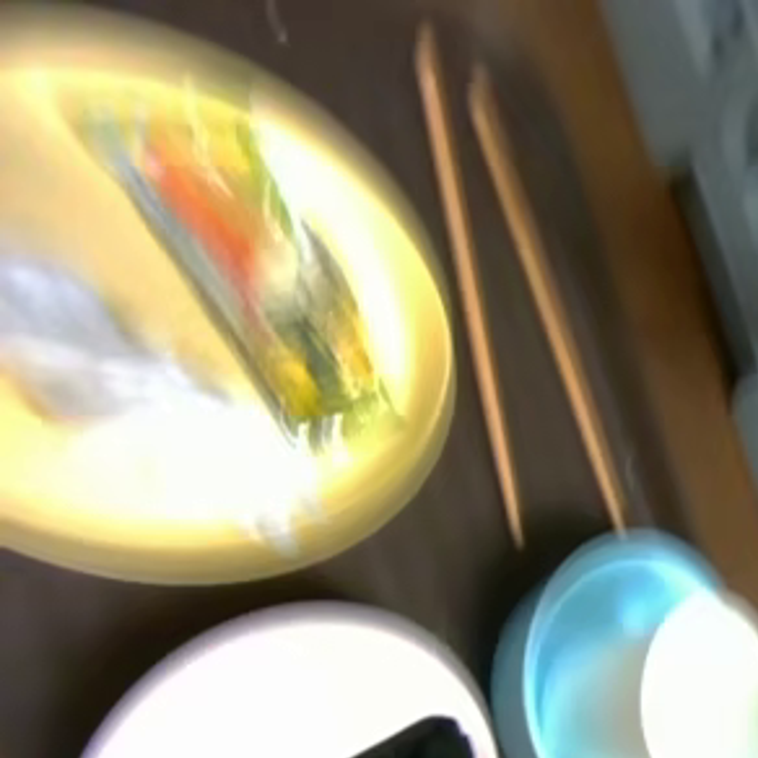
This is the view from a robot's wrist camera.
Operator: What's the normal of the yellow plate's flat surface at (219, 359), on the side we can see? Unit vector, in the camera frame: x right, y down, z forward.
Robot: x=0.38, y=-0.31, z=-0.87
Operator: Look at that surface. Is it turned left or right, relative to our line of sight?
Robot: Right
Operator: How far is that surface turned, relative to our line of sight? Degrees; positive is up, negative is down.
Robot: 19
